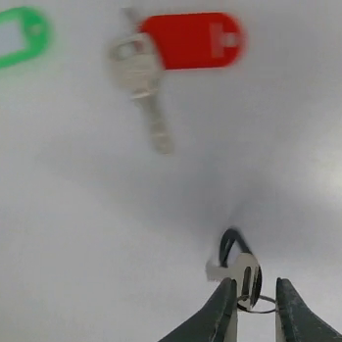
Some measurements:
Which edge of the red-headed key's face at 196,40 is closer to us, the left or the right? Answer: the right edge
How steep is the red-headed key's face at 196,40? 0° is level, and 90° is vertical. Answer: 2°
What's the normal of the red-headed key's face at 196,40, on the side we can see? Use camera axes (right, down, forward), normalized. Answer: x=-0.23, y=0.15, z=-0.96
